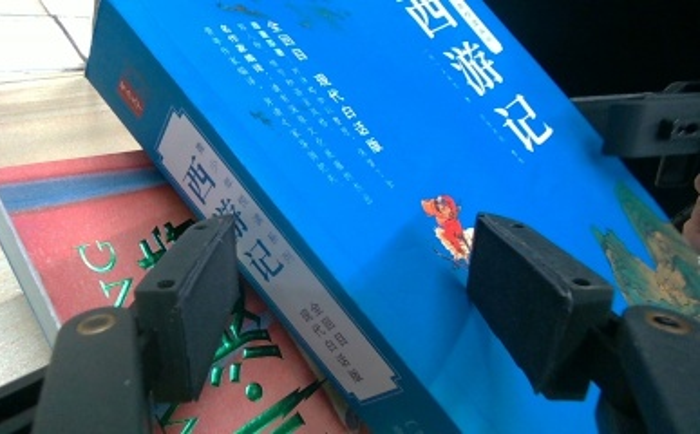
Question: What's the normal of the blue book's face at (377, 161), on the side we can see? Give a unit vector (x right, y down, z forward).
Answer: x=0.49, y=-0.45, z=-0.75

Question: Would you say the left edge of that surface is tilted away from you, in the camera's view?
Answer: nope

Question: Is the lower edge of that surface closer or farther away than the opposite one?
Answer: closer

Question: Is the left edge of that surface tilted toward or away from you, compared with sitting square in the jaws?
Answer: toward

